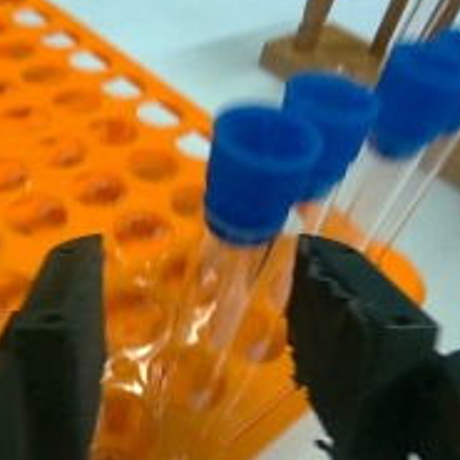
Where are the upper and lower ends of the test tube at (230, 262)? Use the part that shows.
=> (276, 109) and (184, 411)
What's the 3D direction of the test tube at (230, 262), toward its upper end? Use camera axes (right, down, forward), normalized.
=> x=0.19, y=-0.68, z=-0.71
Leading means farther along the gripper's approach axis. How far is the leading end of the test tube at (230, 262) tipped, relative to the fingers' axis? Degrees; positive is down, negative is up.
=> 57
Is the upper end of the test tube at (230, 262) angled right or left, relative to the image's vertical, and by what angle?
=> right by 17°
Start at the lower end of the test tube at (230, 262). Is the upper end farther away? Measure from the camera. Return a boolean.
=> false
